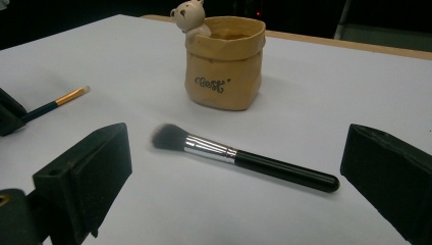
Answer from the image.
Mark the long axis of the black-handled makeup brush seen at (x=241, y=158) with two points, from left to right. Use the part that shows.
(x=154, y=132) and (x=339, y=187)
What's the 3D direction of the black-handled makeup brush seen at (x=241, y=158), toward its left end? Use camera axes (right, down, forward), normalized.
x=-0.91, y=-0.22, z=0.35
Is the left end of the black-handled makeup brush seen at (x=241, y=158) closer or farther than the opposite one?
farther
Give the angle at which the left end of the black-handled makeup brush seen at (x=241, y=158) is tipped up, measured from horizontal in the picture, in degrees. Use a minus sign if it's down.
16
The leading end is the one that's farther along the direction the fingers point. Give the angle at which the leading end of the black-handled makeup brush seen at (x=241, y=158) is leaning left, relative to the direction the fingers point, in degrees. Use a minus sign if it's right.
66
